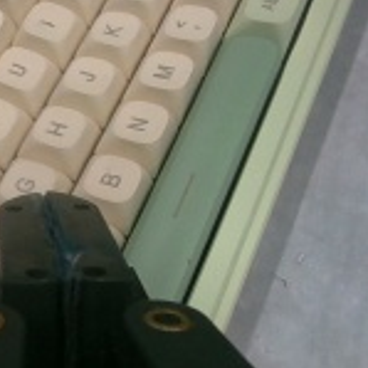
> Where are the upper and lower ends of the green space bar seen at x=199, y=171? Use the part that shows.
x=263, y=32 and x=143, y=293
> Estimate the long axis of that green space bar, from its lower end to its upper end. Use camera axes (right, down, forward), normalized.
x=0.33, y=-0.77, z=0.55
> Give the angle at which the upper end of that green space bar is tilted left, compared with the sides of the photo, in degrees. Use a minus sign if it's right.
-25
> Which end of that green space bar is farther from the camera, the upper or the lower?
Upper.
